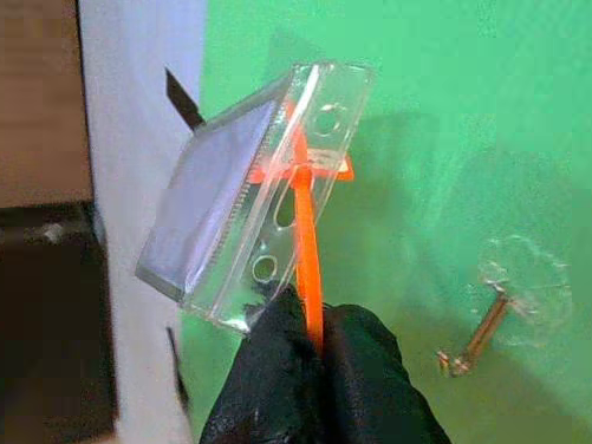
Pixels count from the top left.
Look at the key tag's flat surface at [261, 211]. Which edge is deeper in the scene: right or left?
Left.
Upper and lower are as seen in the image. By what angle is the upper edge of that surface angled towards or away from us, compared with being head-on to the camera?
Away by 7°.
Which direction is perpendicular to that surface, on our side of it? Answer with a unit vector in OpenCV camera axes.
[-0.15, -0.10, -0.98]
